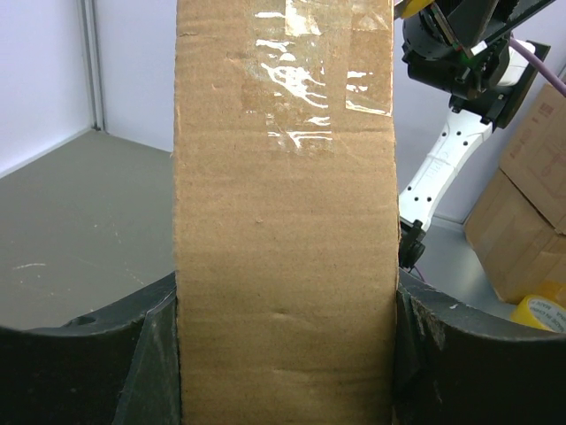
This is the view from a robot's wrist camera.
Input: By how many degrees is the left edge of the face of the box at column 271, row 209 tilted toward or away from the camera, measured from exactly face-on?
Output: 0°
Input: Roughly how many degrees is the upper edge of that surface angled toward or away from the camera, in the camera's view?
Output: toward the camera by 1°
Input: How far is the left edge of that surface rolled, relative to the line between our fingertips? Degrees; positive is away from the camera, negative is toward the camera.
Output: -4
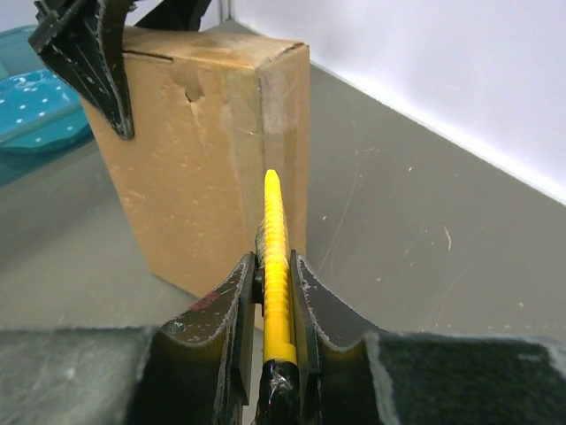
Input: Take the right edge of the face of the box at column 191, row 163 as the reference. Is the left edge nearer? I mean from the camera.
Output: no
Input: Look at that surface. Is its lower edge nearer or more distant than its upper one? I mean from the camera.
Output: more distant
